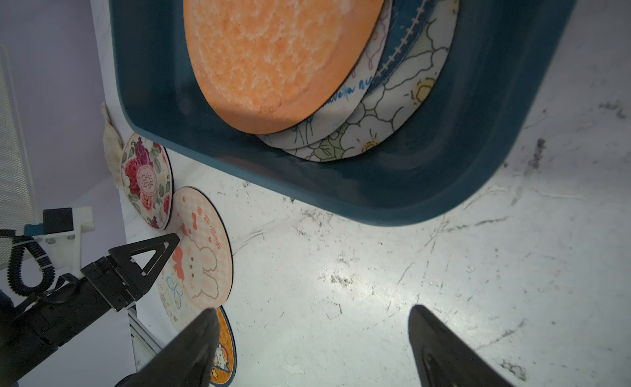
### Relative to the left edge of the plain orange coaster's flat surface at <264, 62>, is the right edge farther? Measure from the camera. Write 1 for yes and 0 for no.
0

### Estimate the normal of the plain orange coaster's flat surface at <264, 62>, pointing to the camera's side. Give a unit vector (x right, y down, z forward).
[-0.54, 0.18, -0.82]

